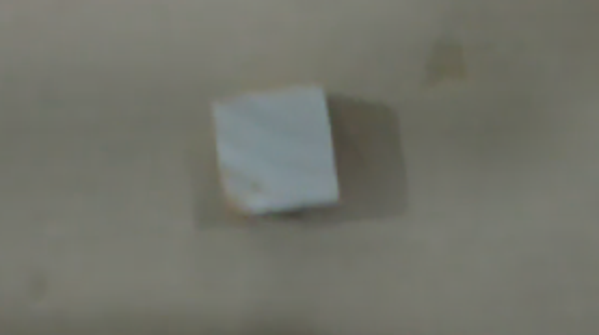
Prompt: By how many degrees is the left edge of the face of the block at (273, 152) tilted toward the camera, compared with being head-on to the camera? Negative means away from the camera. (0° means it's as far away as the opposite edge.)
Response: -3

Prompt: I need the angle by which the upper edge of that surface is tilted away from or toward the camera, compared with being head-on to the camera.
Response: 3 deg away

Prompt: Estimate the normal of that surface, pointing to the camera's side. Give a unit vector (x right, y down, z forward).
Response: x=-0.03, y=-0.04, z=-1.00

